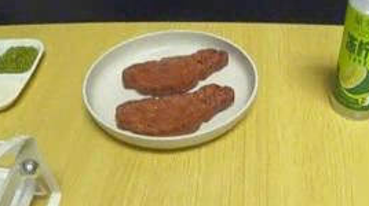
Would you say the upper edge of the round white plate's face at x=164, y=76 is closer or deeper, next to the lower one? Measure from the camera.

Deeper

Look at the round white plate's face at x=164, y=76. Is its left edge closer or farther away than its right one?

Farther away

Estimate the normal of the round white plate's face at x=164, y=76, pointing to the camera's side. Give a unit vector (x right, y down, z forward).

(-0.13, -0.70, -0.70)

